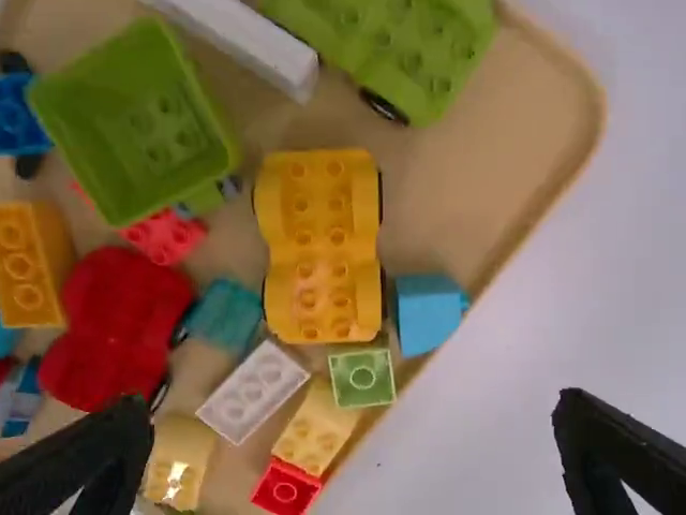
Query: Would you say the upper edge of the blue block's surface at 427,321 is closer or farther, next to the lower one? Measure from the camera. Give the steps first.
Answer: Normal (right, down, forward): [-0.05, 0.23, -0.97]
Result: closer
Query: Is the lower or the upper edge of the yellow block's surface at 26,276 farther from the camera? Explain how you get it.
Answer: Normal (right, down, forward): [-0.05, 0.21, -0.98]
Result: lower
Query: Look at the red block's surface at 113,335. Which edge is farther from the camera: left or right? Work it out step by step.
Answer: Normal (right, down, forward): [-0.08, 0.18, -0.98]
Result: left
